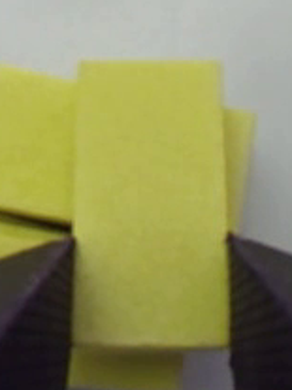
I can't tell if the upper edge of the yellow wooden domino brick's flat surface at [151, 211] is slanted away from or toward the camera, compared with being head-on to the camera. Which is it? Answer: away
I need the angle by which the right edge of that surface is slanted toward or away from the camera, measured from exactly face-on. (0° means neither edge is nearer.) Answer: toward by 1 deg
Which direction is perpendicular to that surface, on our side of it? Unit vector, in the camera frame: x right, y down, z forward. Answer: (-0.02, -0.25, -0.97)
